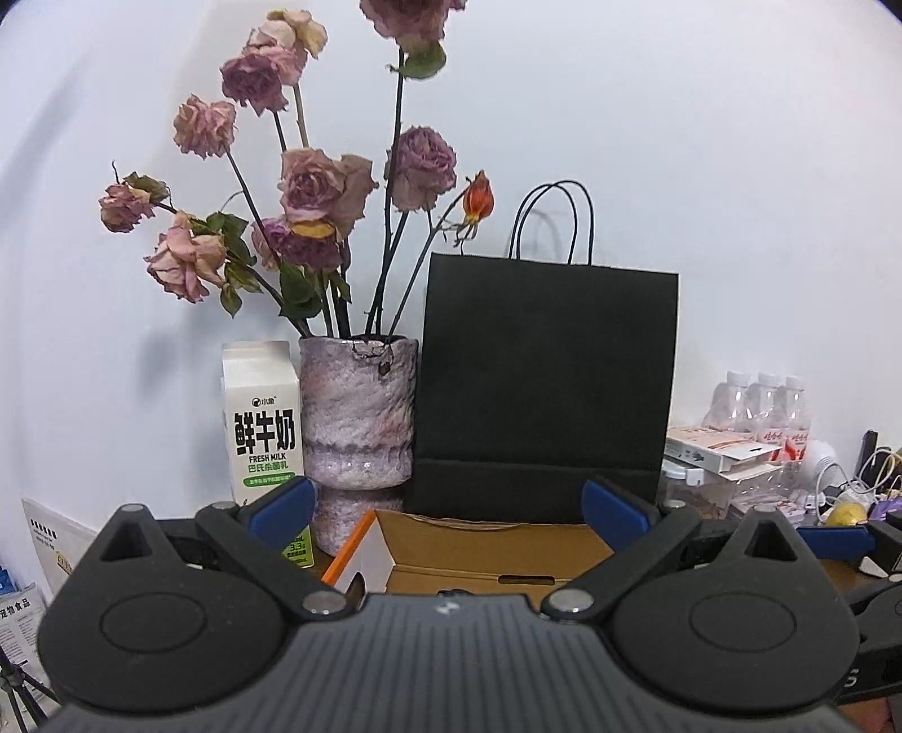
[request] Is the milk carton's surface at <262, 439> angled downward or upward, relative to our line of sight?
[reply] Down.
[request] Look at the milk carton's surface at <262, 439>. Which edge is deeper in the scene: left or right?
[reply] Right.
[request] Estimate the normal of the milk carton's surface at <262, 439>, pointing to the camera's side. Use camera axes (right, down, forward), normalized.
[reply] (0.55, 0.09, -0.83)
